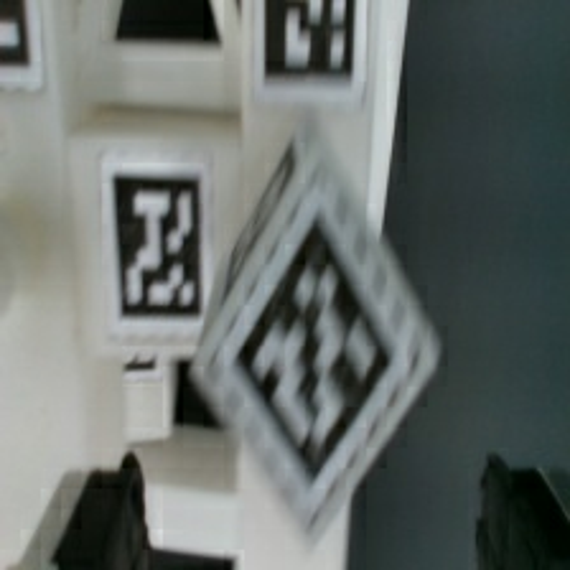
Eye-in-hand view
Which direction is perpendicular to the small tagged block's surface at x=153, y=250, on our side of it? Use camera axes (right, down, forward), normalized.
[0.05, 0.31, -0.95]
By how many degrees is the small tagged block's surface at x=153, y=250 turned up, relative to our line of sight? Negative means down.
-16
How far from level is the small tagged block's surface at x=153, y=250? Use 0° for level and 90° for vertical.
4 degrees.
